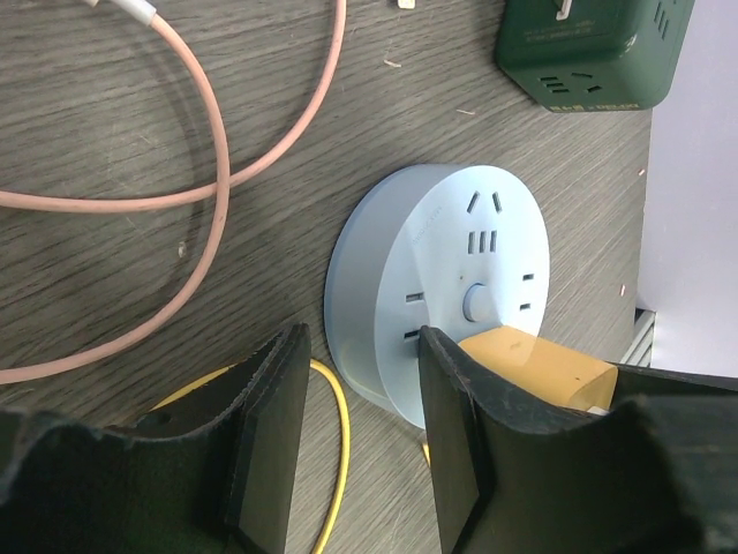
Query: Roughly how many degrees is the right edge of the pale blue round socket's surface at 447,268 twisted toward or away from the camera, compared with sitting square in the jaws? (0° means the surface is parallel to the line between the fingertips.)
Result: 36 degrees away
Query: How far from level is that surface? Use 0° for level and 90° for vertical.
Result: 7 degrees
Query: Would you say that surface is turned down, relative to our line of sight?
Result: yes
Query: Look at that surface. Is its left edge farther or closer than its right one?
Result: closer
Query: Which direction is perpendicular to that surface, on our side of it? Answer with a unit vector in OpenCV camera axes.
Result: [0.60, 0.19, -0.78]
